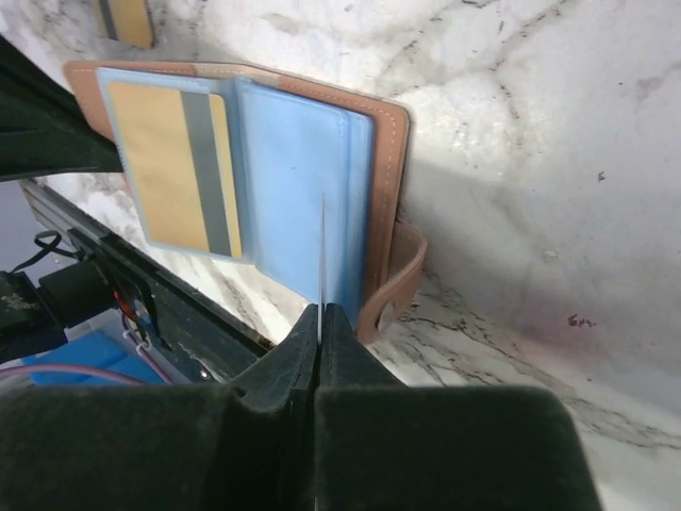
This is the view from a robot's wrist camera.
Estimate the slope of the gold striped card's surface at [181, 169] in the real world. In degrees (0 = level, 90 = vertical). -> 27 degrees
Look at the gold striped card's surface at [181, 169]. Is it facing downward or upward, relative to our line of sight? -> downward
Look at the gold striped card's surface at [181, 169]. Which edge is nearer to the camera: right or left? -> the right edge
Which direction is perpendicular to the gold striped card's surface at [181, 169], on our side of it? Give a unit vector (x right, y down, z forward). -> (-0.25, 0.58, -0.77)
